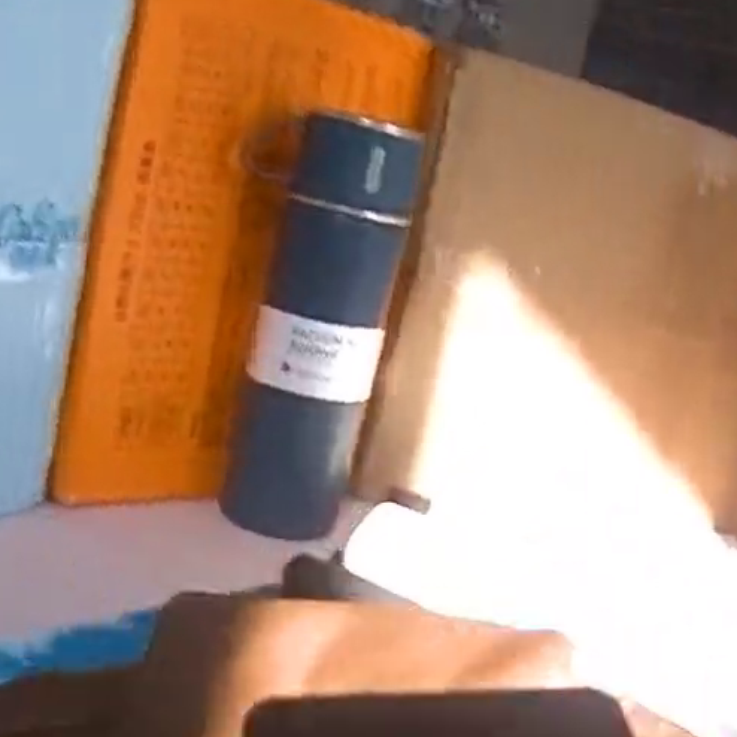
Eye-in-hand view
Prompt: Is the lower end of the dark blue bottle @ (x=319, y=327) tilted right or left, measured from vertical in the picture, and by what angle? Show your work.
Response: Ends: lower (x=269, y=535); upper (x=372, y=120)
Result: left by 14 degrees

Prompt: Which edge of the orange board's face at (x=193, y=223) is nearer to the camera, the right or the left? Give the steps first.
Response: Normal (right, down, forward): x=0.68, y=0.25, z=-0.69
Result: the left edge

